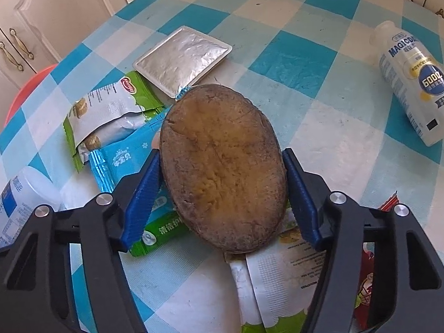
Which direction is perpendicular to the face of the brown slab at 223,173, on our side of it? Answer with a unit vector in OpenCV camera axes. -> x=-0.07, y=-0.18, z=-0.98
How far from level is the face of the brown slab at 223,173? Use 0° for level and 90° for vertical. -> 10 degrees
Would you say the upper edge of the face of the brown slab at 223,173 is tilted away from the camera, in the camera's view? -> yes
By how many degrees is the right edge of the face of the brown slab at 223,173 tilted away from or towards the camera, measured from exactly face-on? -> towards the camera by 4 degrees
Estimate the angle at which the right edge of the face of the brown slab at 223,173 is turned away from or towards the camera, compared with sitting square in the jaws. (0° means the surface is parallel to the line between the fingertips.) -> towards the camera by 3 degrees
